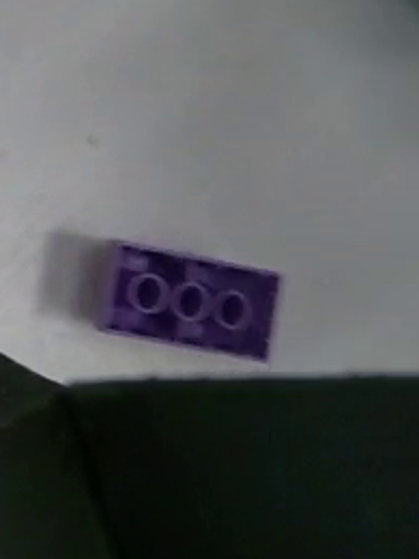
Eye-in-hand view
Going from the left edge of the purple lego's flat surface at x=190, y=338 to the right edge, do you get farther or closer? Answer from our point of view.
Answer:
Farther.
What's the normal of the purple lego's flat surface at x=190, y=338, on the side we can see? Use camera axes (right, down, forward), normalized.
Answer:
(0.57, 0.09, -0.82)
